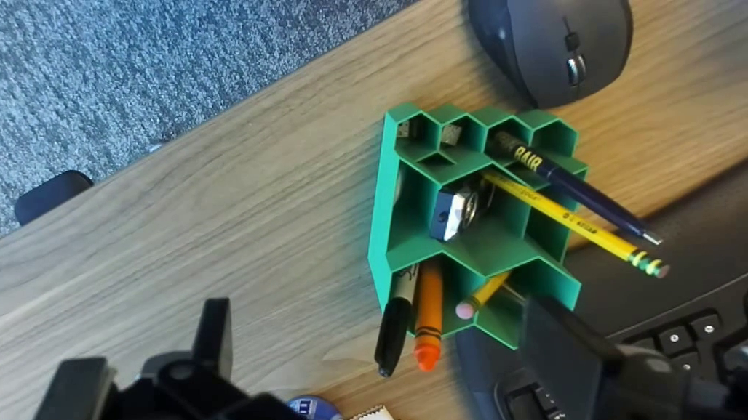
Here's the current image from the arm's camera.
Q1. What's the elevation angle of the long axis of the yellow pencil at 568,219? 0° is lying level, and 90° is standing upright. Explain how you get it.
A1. Ends: right 666,274; left 482,170
Axis, left to right (right, down, forward): [0.50, 0.44, -0.75]
Up: [0.09, 0.32, -0.94]
Result: 63 deg

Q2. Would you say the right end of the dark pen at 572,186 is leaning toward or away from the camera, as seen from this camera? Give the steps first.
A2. Ends: right 660,243; left 493,134
Axis, left to right (right, down, forward): [0.48, 0.53, -0.70]
Result: Toward

